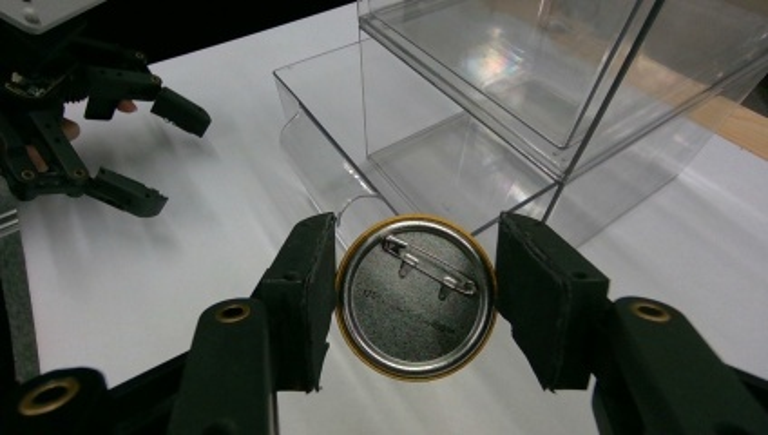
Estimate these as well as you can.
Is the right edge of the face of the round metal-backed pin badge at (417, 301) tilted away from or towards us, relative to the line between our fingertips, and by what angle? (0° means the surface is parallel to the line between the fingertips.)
Towards by 4 deg
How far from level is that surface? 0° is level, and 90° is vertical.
10 deg
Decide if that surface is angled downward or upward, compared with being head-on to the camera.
Up
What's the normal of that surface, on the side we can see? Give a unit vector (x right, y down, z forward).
[-0.07, -0.48, -0.88]
